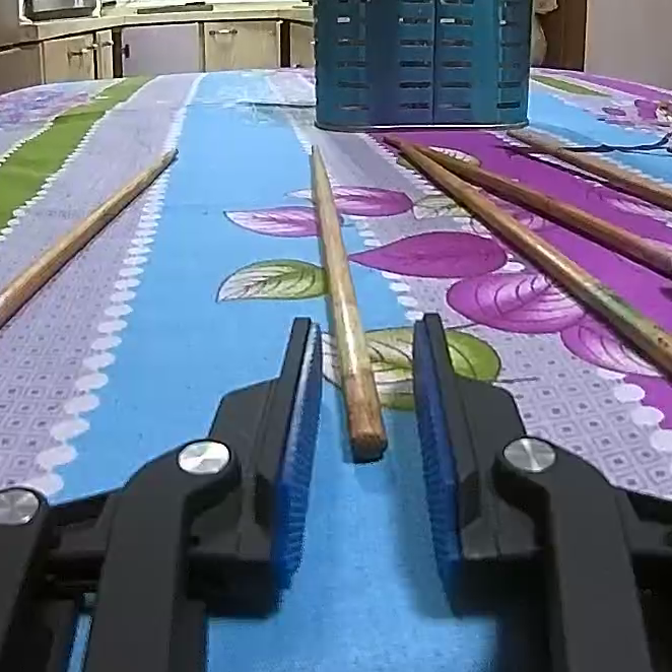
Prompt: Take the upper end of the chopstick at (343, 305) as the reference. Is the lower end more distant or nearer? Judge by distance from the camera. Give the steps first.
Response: Ends: lower (373, 461); upper (314, 147)
Axis, upper to lower (right, down, forward): x=0.07, y=0.49, z=-0.87
Result: Nearer.

